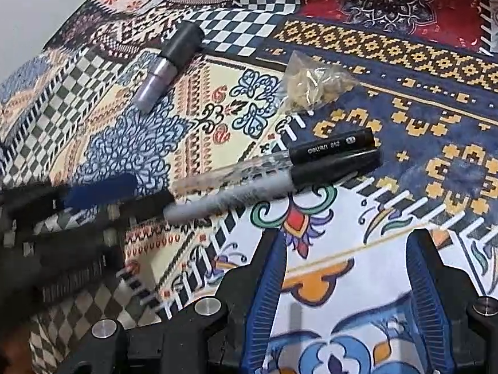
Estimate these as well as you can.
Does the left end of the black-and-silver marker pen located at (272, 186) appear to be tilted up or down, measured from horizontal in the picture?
Down.
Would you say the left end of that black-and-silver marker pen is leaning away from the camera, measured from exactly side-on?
Yes.
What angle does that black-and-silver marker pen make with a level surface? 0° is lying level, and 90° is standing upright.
0 degrees.
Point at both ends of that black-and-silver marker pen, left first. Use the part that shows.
(164, 218) and (381, 153)
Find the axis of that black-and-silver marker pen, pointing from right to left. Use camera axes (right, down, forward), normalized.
x=-0.90, y=0.28, z=0.33
